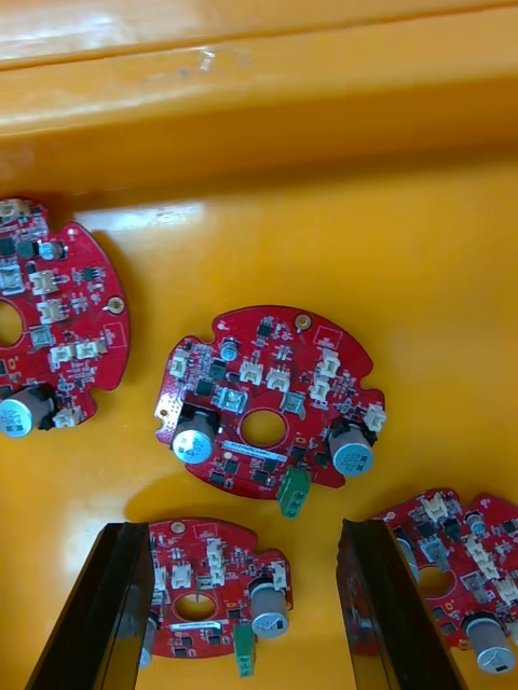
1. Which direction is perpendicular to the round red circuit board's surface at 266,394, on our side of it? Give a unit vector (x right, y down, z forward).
(0.00, 0.37, -0.93)
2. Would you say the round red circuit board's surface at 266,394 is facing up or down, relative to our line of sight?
down
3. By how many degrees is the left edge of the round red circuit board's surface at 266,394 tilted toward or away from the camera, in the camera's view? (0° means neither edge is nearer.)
1 degree toward
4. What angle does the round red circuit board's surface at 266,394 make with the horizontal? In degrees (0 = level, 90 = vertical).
9 degrees
